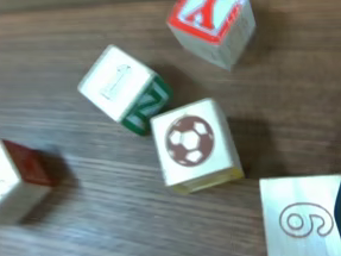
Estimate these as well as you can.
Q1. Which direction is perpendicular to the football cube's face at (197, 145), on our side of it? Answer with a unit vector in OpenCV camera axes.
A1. (-0.32, -0.23, -0.92)

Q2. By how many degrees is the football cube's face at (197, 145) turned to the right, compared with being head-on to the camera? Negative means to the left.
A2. -15

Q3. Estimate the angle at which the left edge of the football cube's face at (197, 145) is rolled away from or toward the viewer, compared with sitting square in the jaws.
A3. away by 21°

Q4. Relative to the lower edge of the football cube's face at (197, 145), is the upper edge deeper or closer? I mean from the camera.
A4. deeper

